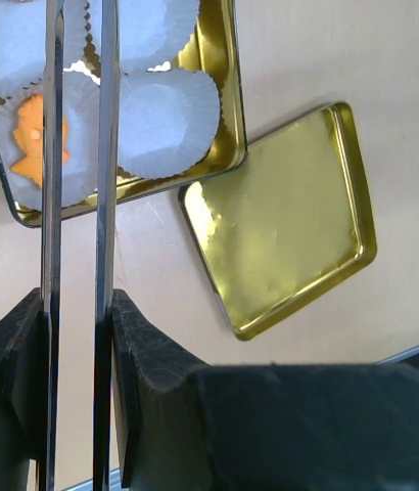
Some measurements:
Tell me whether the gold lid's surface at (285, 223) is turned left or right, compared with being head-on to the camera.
Right.
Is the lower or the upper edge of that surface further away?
Lower.
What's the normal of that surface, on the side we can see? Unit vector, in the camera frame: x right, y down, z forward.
x=0.51, y=0.28, z=-0.81
